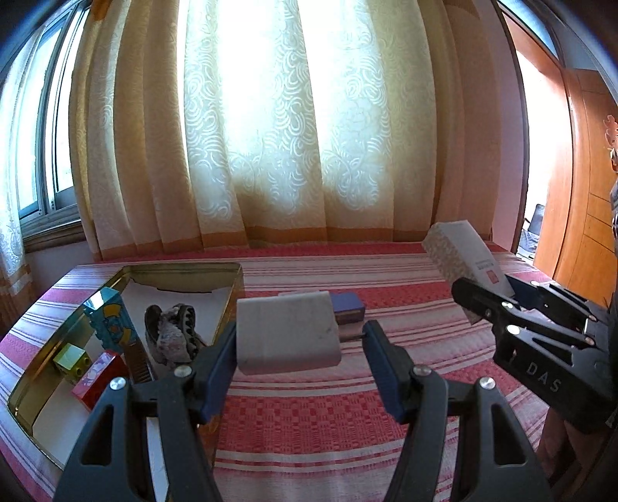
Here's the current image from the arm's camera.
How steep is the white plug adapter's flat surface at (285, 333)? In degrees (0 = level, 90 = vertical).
28°
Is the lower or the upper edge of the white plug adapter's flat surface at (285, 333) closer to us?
Lower
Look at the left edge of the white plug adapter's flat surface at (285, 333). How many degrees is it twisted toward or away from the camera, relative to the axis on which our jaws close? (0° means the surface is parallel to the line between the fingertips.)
0°
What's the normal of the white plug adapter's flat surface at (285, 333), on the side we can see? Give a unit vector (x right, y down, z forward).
[0.04, -0.64, -0.77]
